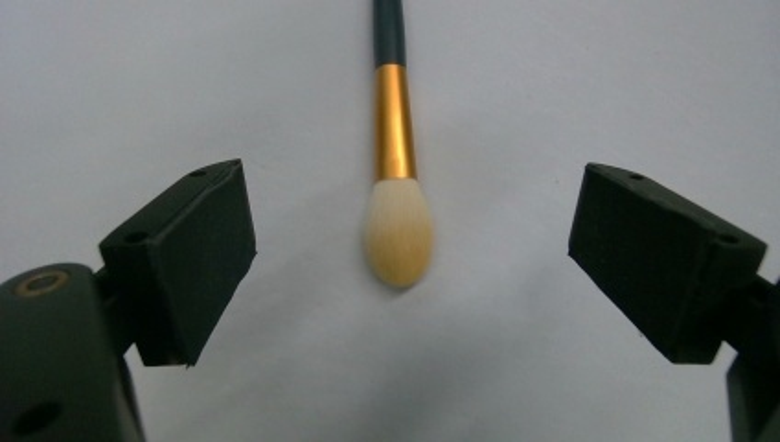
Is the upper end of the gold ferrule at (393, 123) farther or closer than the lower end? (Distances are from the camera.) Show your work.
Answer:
Ends: upper (389, 65); lower (395, 178)
Axis, lower to upper (right, down, forward): [-0.05, -0.98, 0.19]
Result: farther
